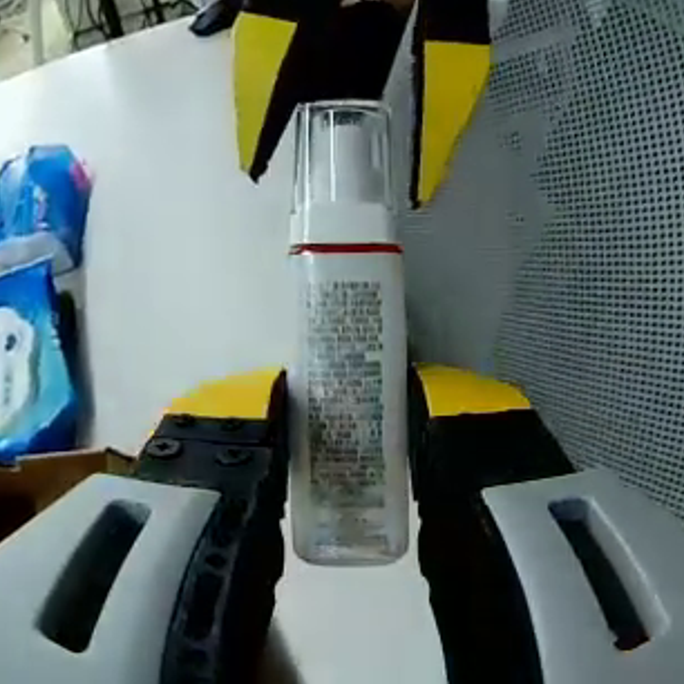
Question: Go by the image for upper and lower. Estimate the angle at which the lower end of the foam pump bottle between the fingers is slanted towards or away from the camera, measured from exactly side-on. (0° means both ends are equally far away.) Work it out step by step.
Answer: Ends: lower (348, 565); upper (346, 101)
Axis, upper to lower (right, down, forward): [0.00, 1.00, -0.01]
Result: 1 degree towards

